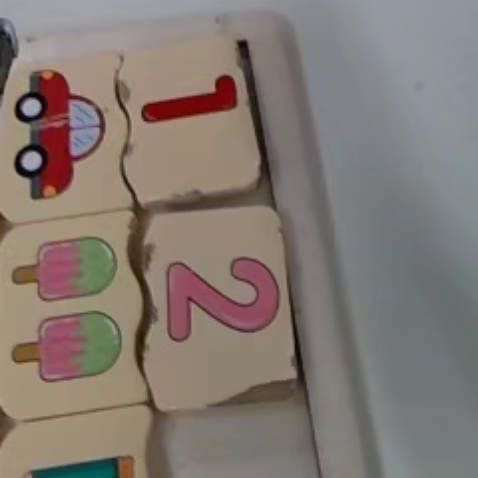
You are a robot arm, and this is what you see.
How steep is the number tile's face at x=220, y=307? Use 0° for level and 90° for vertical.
1°

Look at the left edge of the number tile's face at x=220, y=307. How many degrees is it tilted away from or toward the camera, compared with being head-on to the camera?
0°

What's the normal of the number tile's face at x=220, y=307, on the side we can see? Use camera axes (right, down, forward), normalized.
x=0.02, y=-0.21, z=-0.98

